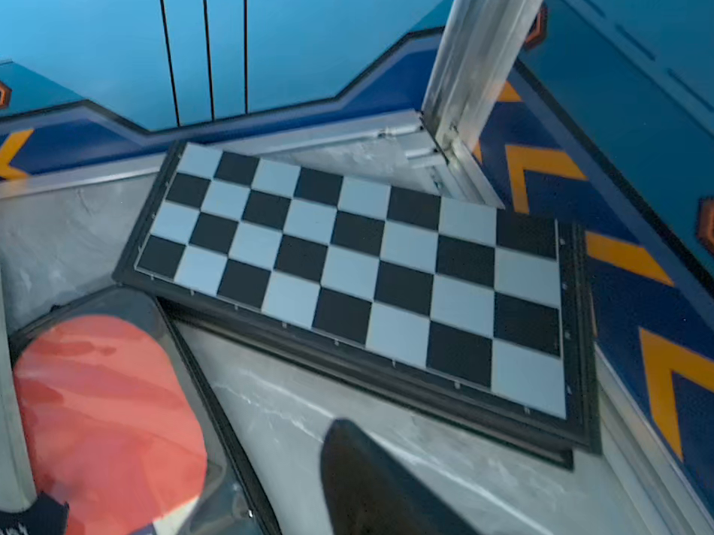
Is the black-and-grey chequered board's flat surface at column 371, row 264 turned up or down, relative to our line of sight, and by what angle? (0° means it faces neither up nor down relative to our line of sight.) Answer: Up by 31 degrees.
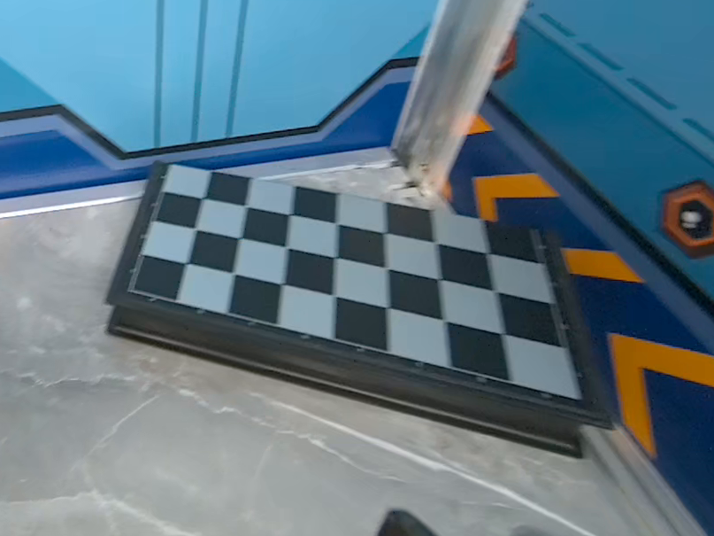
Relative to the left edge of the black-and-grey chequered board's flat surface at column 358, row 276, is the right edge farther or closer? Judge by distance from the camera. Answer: Farther.
